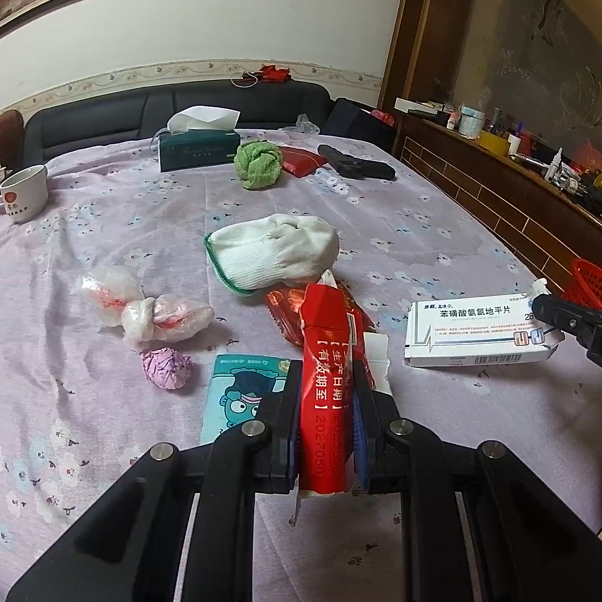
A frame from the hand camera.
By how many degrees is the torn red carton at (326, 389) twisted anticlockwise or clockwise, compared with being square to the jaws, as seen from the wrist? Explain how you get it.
Ends: upper (328, 283); lower (325, 493)
Axis, lower to upper (right, down, forward): x=0.05, y=-0.89, z=0.44
Fingers: x=0.07, y=-0.29, z=0.95
Result: Clockwise by 1°.
